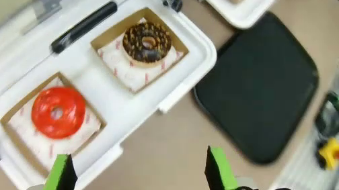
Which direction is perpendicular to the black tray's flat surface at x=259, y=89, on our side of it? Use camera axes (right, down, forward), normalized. (0.27, -0.23, -0.94)
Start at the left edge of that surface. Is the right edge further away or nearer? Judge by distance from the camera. Further away
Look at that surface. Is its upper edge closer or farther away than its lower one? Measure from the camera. Farther away
